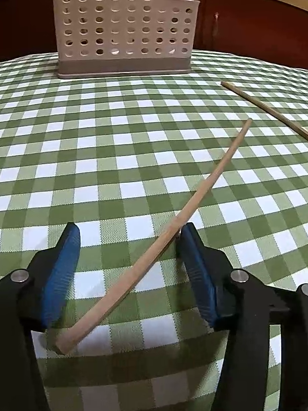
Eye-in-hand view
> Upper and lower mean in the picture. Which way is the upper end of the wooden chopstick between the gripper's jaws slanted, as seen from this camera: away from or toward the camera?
away from the camera
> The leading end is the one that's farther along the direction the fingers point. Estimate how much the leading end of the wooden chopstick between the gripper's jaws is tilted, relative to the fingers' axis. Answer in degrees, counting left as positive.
-42
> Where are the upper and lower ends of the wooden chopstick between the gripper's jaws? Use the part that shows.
x=252, y=120 and x=59, y=350
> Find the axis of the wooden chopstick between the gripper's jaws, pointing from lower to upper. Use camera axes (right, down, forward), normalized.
(0.57, -0.59, 0.57)
